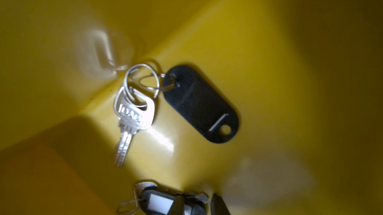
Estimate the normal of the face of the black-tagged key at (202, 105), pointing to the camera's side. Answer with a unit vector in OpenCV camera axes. x=-0.12, y=0.21, z=-0.97
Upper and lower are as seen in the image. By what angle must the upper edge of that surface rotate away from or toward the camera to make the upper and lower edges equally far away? turn it 11 degrees away from the camera
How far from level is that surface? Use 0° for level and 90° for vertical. 0 degrees
